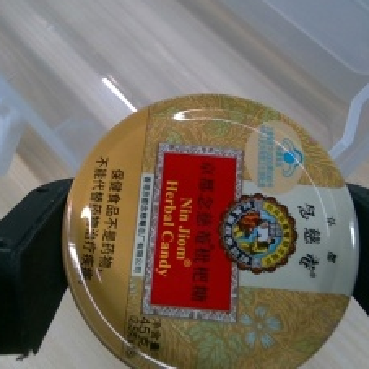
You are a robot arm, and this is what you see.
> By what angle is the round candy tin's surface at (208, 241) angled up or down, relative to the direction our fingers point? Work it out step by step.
Normal (right, down, forward): (0.03, -0.23, -0.97)
Fingers: (-0.05, -0.34, 0.94)
Result: up by 33 degrees
